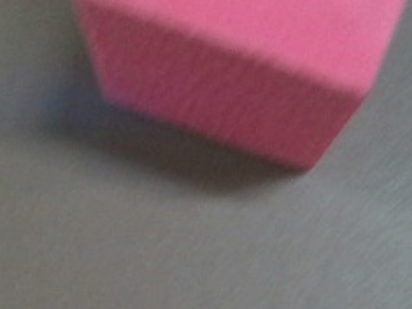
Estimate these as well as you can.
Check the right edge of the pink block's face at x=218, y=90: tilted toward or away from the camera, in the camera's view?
Toward the camera.
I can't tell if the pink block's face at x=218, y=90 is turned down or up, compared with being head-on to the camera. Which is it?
Down.
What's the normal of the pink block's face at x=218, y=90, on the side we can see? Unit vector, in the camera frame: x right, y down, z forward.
(-0.31, 0.91, -0.28)
